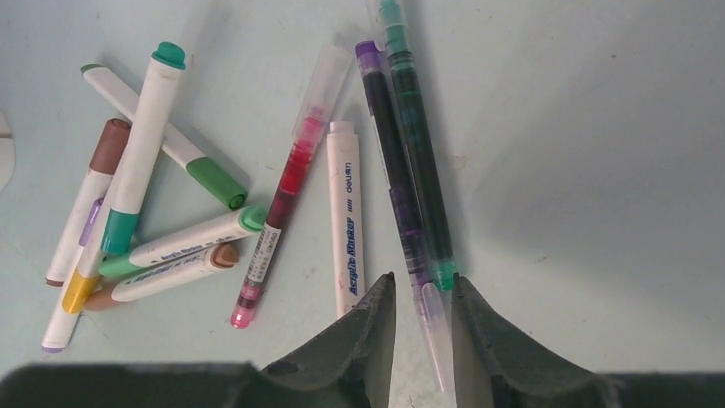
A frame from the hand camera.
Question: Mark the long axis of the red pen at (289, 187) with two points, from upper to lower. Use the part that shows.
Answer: (339, 47) and (239, 328)

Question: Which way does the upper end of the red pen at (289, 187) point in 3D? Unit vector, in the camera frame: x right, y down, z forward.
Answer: [0.37, -0.89, -0.27]

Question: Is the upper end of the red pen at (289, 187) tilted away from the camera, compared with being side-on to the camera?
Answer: No.

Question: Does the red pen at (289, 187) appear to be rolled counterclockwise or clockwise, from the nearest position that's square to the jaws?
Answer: Clockwise.

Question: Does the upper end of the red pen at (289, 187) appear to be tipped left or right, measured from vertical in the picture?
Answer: Right.

